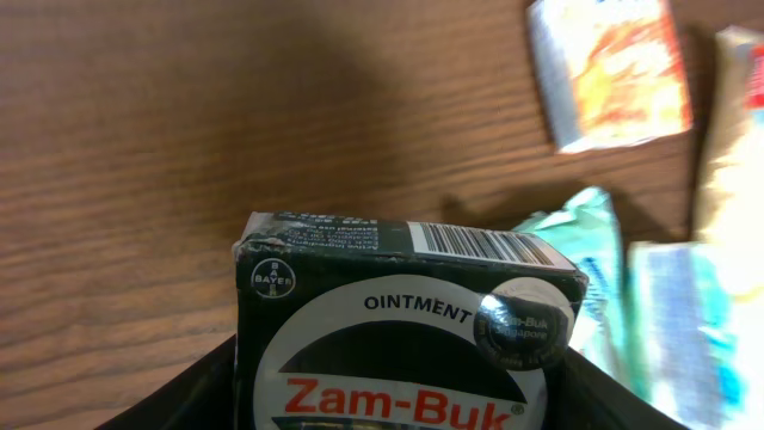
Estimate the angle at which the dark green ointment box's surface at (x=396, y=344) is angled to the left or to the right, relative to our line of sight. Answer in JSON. {"direction": "right", "degrees": 5}
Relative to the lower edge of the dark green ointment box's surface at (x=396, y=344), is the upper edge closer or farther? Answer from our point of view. closer
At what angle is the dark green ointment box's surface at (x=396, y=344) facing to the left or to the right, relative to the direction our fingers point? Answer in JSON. {"direction": "right", "degrees": 3}
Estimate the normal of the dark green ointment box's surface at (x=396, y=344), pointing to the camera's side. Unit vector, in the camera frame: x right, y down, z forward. x=0.04, y=0.19, z=-0.98
